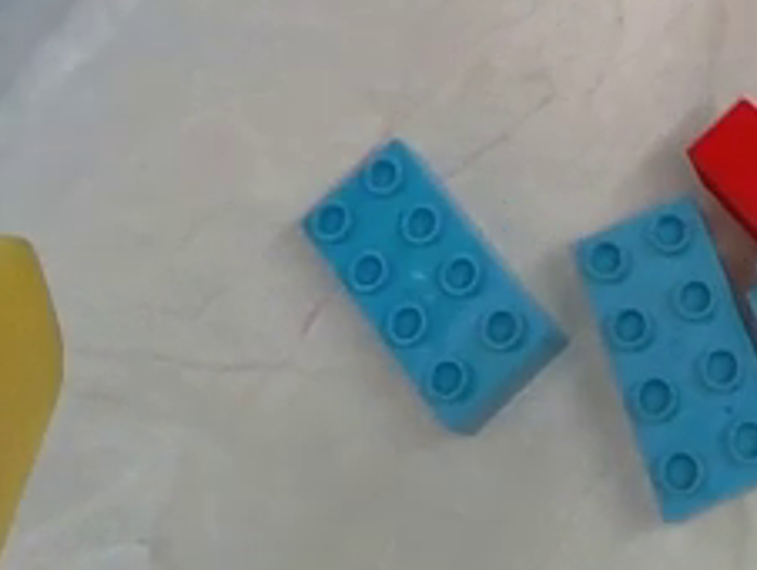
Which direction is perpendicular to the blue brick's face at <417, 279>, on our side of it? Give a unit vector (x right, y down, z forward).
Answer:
x=-0.34, y=-0.14, z=-0.93
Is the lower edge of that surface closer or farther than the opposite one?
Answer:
Closer.
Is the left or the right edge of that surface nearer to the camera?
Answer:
Right.
